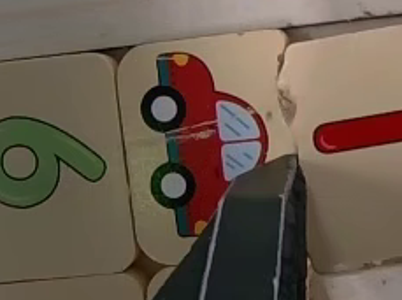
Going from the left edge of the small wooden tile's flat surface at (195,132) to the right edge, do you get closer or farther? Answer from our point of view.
Closer
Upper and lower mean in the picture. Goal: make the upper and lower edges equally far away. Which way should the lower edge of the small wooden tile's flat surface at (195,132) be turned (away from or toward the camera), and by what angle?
Turn it 4 degrees toward the camera
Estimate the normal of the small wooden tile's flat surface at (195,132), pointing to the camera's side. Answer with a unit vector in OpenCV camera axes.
[-0.25, 0.09, -0.97]
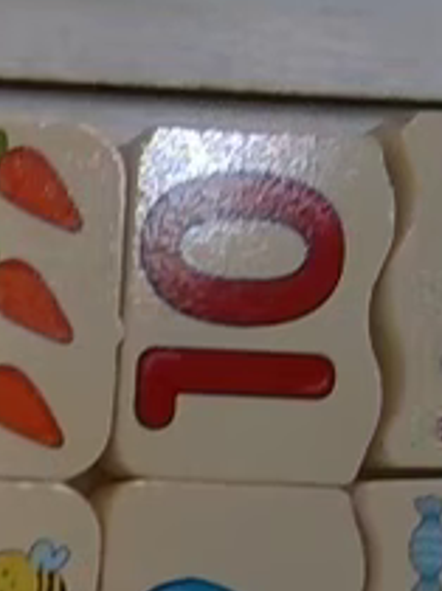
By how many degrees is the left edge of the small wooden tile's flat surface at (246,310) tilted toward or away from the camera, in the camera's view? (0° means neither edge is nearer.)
34 degrees toward
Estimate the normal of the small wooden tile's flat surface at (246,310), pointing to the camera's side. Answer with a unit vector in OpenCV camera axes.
[0.54, -0.16, -0.83]
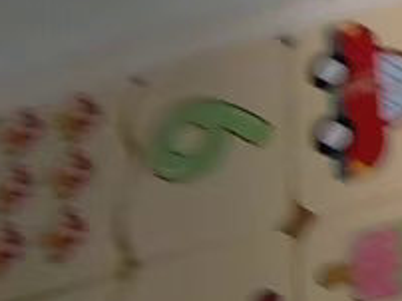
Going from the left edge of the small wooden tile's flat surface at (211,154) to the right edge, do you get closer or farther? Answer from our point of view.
Closer
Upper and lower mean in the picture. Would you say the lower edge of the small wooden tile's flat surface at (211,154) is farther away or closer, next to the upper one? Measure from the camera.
Closer
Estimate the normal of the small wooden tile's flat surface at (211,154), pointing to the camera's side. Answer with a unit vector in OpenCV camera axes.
[-0.53, -0.44, -0.72]
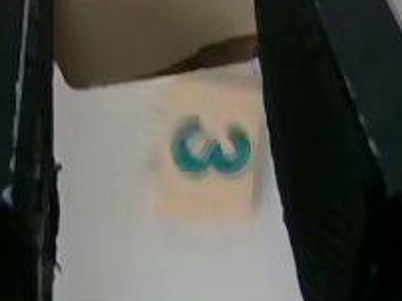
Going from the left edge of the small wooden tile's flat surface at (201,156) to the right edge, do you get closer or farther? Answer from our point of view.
Farther
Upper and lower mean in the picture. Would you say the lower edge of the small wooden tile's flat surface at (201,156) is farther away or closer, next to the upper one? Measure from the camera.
Farther away
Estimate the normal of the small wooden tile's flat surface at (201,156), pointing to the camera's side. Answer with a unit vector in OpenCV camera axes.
[0.26, 0.15, -0.95]
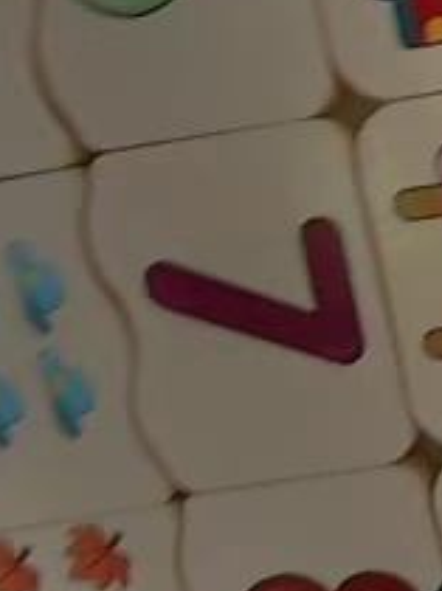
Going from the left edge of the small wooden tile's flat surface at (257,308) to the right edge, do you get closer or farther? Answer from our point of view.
Closer
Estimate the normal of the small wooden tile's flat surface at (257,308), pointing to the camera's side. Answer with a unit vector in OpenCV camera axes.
[-0.42, 0.20, -0.89]
